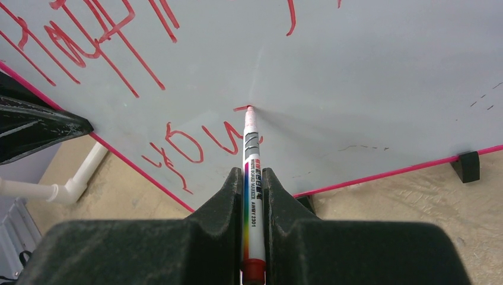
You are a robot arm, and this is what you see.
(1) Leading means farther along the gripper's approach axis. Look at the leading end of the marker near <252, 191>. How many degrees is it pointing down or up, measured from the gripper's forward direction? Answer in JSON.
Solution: {"direction": "down", "degrees": 15}
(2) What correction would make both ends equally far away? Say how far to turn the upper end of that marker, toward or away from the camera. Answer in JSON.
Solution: {"turn": "toward", "degrees": 55}
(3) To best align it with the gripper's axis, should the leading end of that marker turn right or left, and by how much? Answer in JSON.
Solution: {"turn": "right", "degrees": 1}
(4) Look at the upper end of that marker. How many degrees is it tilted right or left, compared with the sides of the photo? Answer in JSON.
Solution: {"direction": "left", "degrees": 1}
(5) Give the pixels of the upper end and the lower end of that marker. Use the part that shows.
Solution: <251, 106> and <254, 284>
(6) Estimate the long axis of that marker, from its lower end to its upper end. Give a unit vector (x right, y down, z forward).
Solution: (-0.01, -0.52, 0.86)
